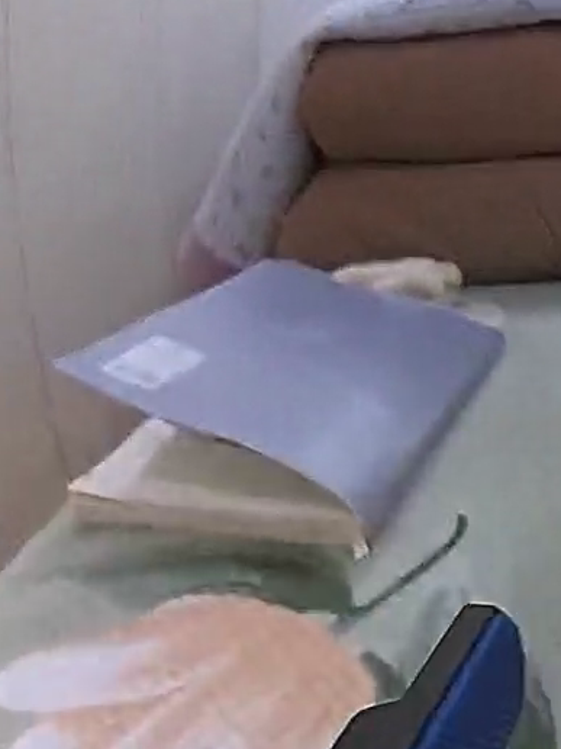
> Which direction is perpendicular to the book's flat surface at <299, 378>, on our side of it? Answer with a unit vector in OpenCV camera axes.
(0.16, -0.89, -0.43)
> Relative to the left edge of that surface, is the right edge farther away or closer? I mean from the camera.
farther away
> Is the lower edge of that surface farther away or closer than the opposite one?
closer
